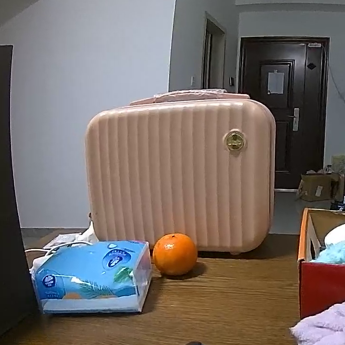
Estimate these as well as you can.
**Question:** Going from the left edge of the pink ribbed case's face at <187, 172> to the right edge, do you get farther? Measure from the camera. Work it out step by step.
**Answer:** Normal (right, down, forward): [-0.35, 0.14, -0.93]
Result: no

